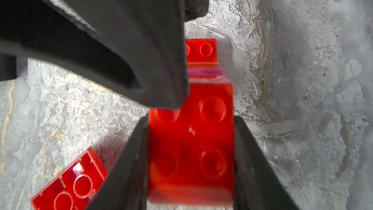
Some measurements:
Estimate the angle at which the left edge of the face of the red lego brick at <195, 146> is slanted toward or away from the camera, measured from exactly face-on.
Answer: away from the camera by 3°
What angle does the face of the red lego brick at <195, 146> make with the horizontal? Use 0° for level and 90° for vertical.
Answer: 8°
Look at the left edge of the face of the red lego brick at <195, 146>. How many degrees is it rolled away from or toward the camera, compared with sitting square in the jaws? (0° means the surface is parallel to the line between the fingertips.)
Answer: away from the camera by 3°
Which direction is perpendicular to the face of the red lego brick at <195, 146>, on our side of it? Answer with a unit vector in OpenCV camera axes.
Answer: [-0.08, 0.06, -0.99]
